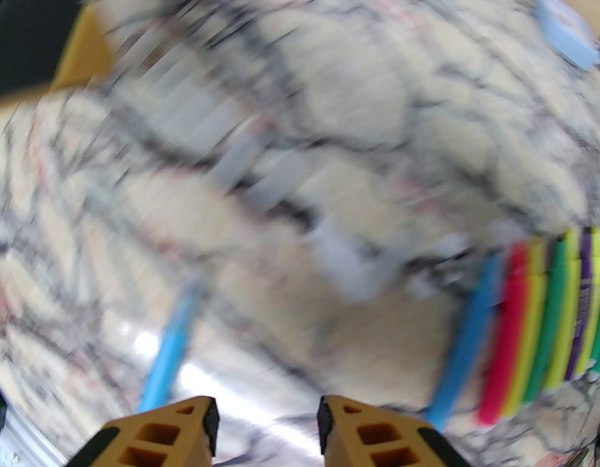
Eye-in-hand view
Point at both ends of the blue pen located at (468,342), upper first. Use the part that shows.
(494,252) and (430,427)
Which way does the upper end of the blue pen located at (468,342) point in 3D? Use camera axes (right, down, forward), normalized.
x=0.35, y=-0.92, z=0.16
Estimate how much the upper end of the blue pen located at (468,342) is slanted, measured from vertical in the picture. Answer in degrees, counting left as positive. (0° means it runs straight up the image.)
-20
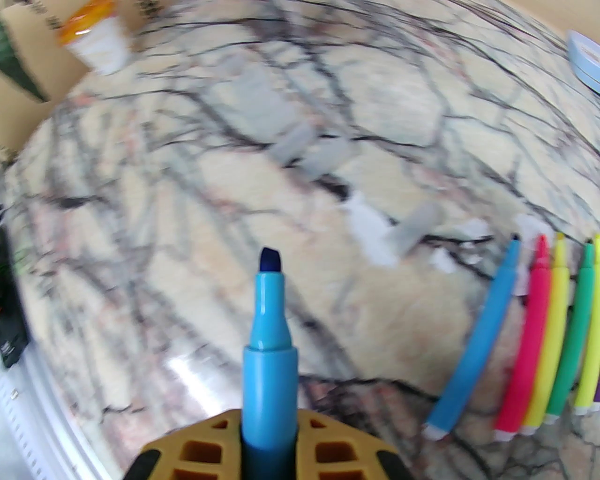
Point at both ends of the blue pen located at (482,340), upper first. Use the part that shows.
(516,234) and (430,439)
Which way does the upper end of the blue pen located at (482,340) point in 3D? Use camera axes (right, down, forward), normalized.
x=0.50, y=-0.83, z=0.24
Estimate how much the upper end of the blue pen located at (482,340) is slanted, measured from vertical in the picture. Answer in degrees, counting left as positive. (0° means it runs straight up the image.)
-23
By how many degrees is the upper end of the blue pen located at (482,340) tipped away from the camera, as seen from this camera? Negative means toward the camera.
14
